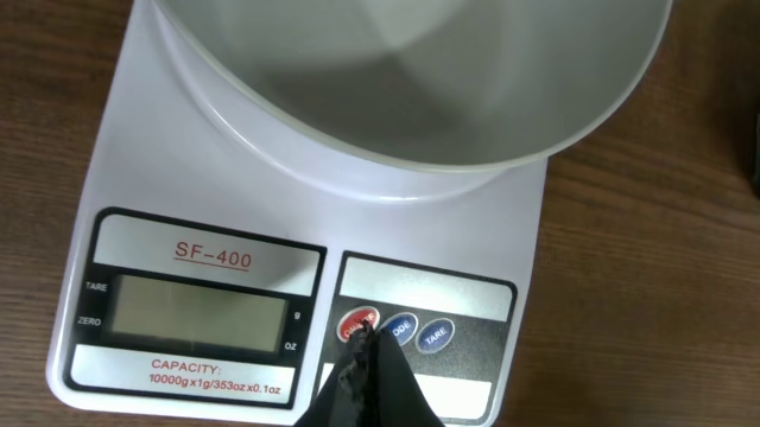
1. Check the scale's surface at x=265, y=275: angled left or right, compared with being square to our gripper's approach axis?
right
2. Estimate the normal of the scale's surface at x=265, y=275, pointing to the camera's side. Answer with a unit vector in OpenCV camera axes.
(0.23, 0.04, -0.97)
